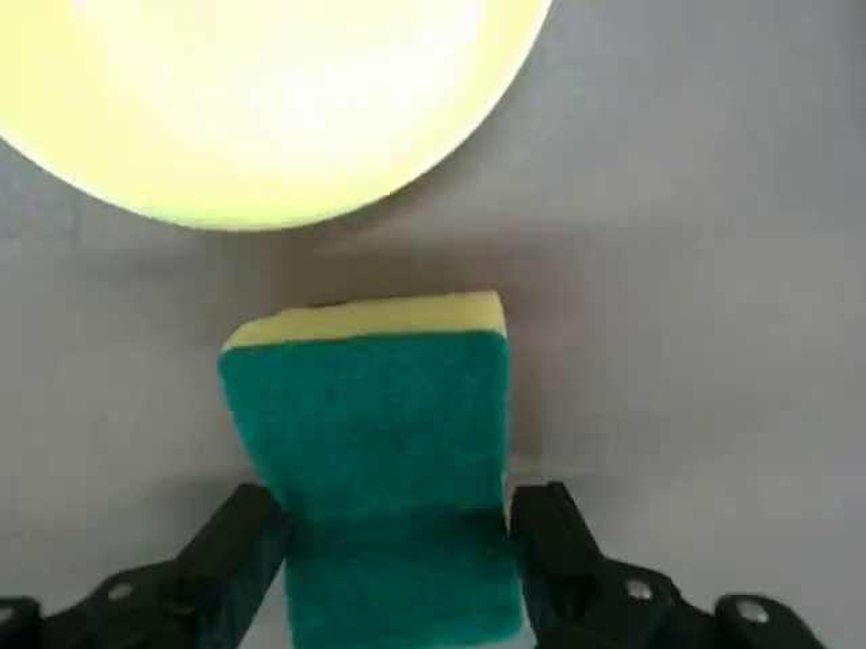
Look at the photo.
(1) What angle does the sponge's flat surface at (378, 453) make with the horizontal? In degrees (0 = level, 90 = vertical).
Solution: 3 deg
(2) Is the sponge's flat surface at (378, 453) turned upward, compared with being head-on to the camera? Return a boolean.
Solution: false
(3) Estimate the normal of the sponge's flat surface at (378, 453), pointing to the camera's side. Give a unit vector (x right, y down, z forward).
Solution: (0.01, 0.31, -0.95)
